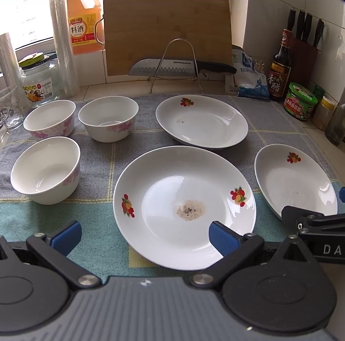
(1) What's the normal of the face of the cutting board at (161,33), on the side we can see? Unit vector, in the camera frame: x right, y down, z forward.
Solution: [0.26, 0.47, -0.84]
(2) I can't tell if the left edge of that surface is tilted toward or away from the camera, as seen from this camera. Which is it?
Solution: Toward.
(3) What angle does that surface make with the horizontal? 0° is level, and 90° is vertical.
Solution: 72°.
